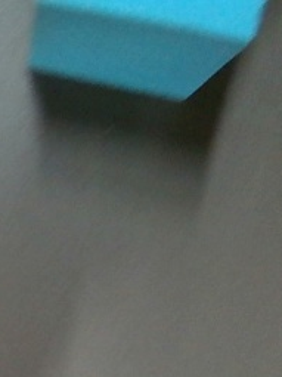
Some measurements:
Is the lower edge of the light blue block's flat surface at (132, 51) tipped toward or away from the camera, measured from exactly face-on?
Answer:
Away.
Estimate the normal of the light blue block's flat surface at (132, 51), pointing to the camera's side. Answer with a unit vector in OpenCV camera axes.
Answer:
(-0.25, 0.96, -0.16)
